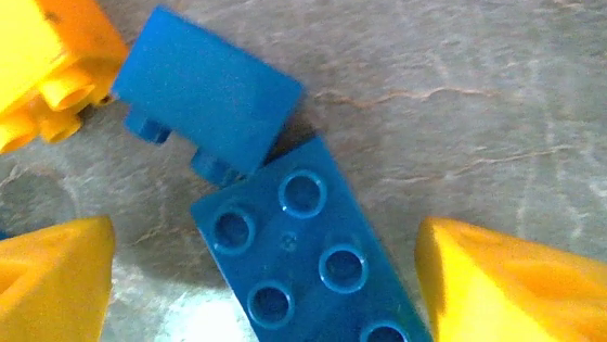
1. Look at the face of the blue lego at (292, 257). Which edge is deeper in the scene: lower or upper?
The lower edge
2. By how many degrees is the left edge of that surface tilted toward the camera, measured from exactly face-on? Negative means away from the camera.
-3
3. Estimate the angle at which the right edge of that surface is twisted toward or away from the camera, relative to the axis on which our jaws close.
6° toward the camera
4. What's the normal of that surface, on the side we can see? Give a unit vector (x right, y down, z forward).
(-0.02, 0.13, -0.99)
